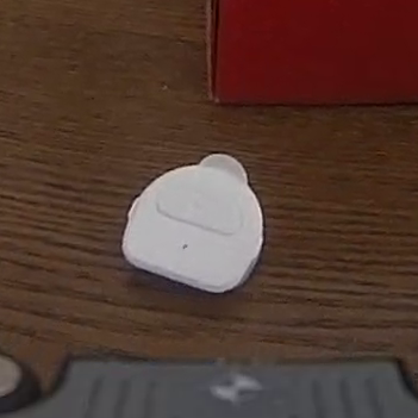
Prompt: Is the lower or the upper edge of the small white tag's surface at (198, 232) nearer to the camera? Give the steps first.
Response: Normal (right, down, forward): (-0.05, -0.42, -0.90)
Result: The lower edge.

